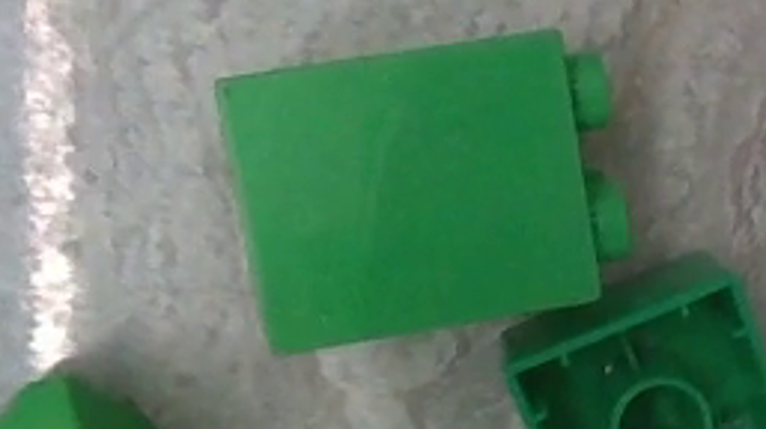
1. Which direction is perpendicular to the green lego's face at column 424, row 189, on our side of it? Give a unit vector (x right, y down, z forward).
x=-0.08, y=0.14, z=-0.99
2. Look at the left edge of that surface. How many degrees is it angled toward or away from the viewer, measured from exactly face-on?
Away by 2 degrees.
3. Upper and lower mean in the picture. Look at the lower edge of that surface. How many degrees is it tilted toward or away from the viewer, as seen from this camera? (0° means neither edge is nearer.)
Away by 7 degrees.
